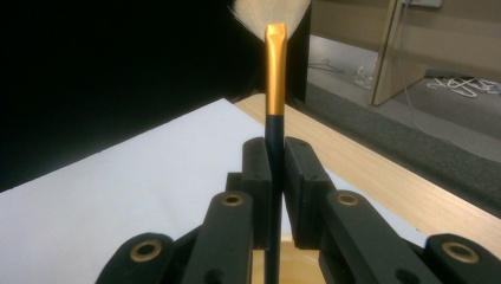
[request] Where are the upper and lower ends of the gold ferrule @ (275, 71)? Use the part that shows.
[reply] (275, 24) and (275, 114)
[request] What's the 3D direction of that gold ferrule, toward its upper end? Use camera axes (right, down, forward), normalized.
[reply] [0.00, -1.00, -0.09]
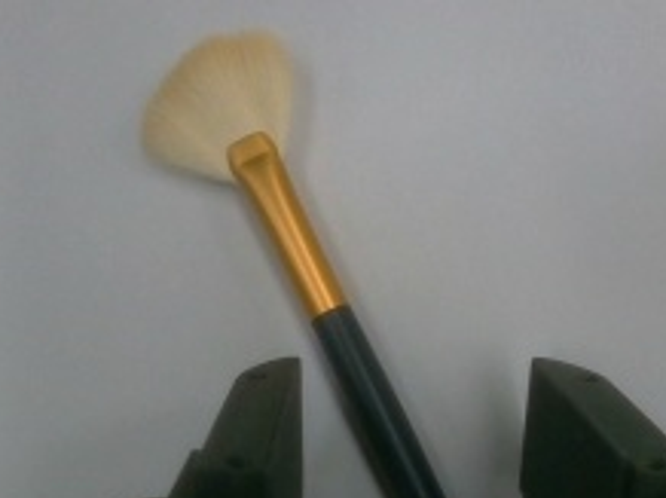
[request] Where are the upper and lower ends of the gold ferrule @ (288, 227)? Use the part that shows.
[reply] (244, 138) and (329, 311)
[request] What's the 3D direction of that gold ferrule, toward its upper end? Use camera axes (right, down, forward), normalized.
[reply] [-0.42, -0.85, 0.32]
